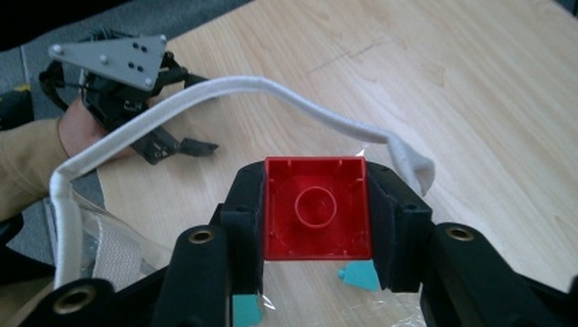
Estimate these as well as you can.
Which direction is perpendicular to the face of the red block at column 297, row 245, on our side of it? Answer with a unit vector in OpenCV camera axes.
(-0.02, -0.30, -0.95)
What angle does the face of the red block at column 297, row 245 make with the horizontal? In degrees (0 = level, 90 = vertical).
6°
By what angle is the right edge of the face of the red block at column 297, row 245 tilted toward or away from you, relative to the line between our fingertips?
2° toward
